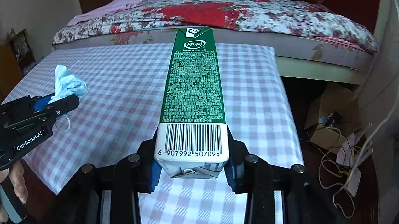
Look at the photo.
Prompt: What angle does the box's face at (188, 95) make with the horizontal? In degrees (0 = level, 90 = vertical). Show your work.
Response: Normal (right, down, forward): x=0.00, y=-0.54, z=-0.84
Up: x=-0.06, y=-0.66, z=-0.75
Result: 9°

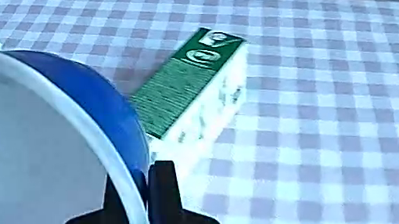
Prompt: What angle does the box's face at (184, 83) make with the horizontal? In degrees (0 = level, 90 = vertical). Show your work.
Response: Normal (right, down, forward): x=-0.02, y=-0.75, z=-0.67
Up: x=-0.01, y=-0.72, z=-0.69
Result: 2°

